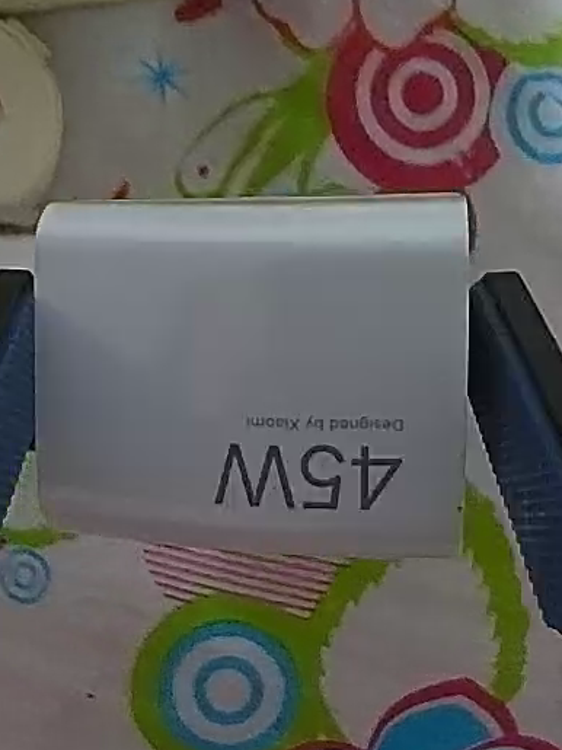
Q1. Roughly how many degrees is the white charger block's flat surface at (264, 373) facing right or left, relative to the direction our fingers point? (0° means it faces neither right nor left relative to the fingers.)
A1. 13 degrees left

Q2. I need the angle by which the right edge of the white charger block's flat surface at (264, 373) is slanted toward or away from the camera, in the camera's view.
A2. 11 degrees toward

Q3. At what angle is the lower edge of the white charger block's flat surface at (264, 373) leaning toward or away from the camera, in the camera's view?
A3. 7 degrees away

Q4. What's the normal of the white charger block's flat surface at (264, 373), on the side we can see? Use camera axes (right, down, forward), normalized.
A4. (-0.17, 0.13, -0.98)

